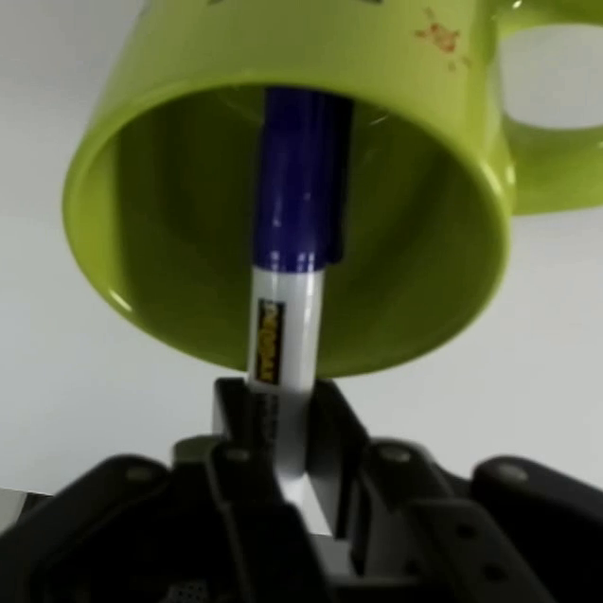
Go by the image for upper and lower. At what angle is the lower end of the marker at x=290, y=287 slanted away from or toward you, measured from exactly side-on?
away by 14°

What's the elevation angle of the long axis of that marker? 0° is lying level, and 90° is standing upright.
37°

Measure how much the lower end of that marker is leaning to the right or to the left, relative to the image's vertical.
left by 5°

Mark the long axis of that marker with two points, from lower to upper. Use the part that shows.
x=272, y=476 and x=308, y=88

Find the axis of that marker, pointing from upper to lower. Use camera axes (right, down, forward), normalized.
[-0.09, 0.97, 0.24]

